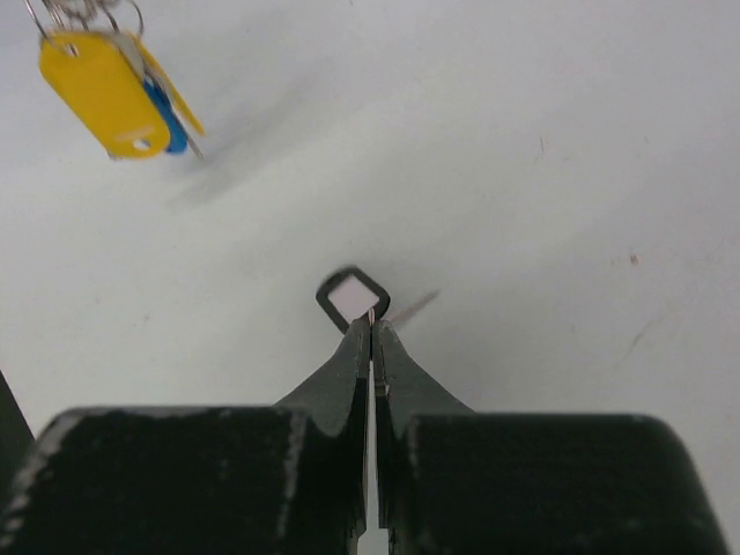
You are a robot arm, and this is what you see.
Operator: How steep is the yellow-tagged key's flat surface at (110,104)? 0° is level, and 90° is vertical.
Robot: 82 deg
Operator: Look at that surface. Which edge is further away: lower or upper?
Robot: lower
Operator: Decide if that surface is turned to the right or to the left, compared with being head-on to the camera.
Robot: right
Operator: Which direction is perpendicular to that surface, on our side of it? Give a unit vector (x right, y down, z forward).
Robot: [0.44, 0.80, -0.42]
